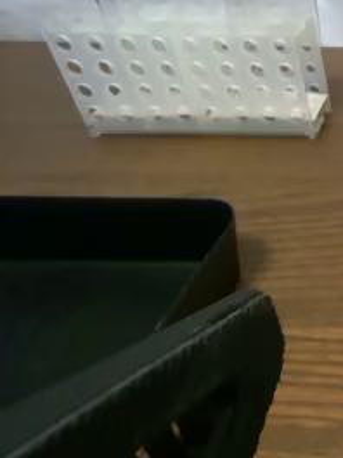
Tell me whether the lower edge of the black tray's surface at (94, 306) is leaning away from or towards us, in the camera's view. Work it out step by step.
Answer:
Normal (right, down, forward): x=-0.30, y=-0.76, z=-0.57
Result: towards
